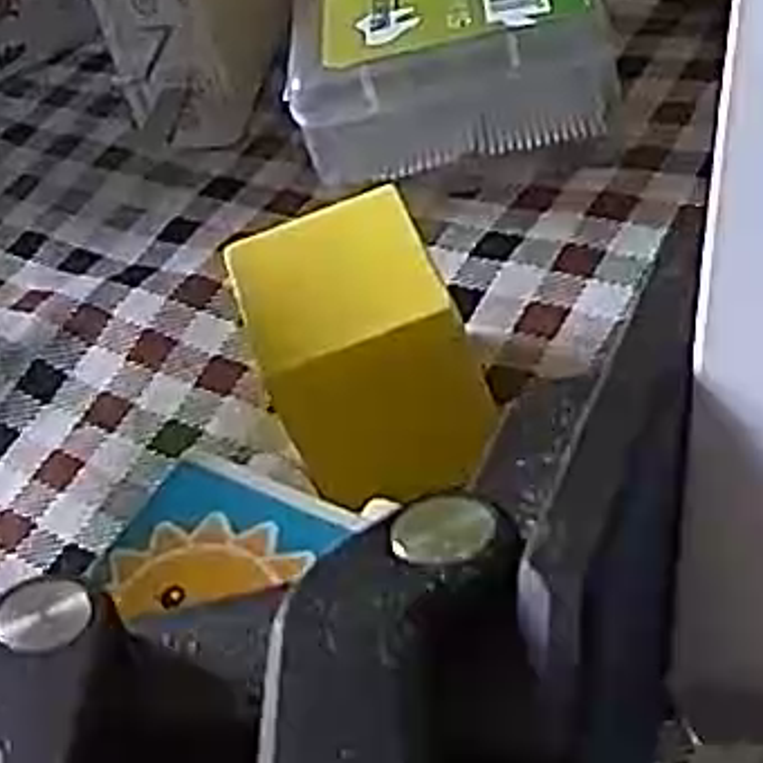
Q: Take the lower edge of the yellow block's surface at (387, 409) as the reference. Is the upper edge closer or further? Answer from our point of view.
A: closer
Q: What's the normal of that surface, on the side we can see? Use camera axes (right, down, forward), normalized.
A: (0.21, 0.56, -0.80)
